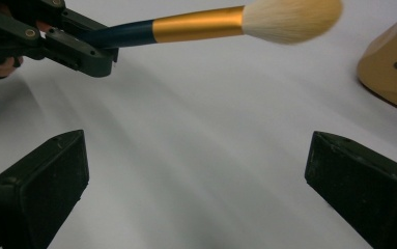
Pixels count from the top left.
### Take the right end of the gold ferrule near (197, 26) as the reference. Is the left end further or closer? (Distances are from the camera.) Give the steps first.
Ends: left (153, 33); right (243, 18)
Axis, right to left (right, down, forward): (-0.96, 0.01, 0.28)
Result: further

